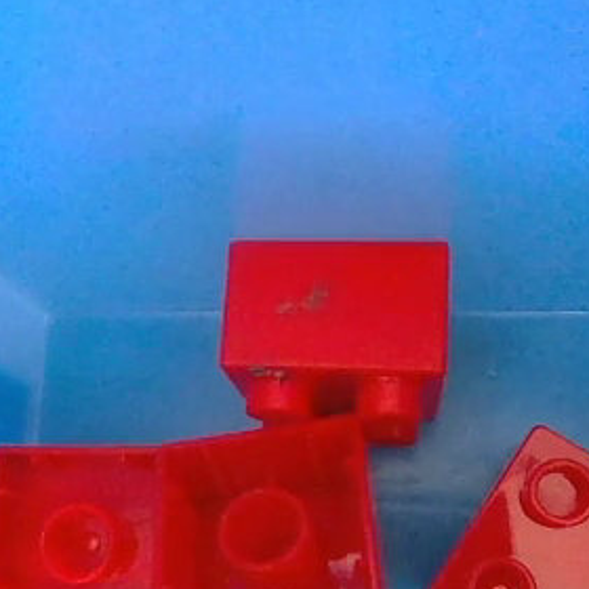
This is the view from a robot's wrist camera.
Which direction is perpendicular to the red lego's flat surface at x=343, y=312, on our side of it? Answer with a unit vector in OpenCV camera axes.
[-0.12, -0.23, -0.97]
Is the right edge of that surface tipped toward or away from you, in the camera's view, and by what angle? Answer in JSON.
{"direction": "toward", "degrees": 4}
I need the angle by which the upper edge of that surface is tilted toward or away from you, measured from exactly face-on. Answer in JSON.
{"direction": "away", "degrees": 12}
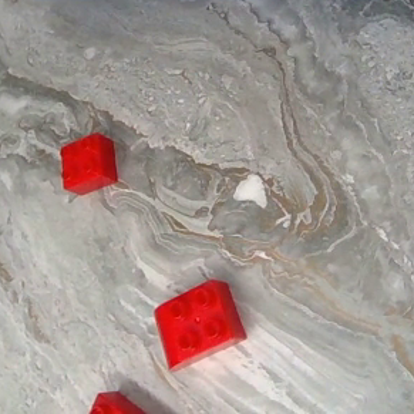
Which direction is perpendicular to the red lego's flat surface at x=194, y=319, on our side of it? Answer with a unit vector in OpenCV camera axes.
[-0.43, -0.09, -0.90]
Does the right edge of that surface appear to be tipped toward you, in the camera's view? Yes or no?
yes
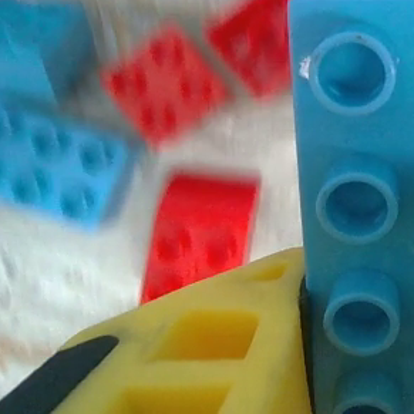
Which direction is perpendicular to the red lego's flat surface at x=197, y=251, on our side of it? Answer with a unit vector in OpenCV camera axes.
[-0.20, 0.13, -0.97]
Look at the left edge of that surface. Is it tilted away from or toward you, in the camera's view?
away
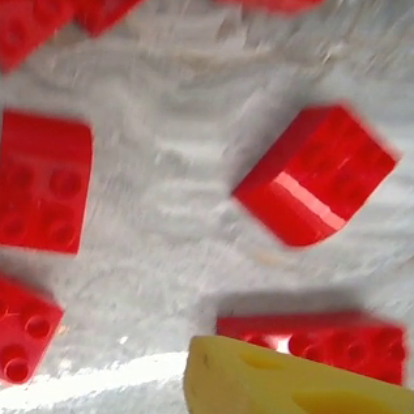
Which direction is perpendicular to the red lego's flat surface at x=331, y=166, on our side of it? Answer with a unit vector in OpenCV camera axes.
[0.45, 0.09, -0.89]
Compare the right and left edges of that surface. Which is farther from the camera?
right
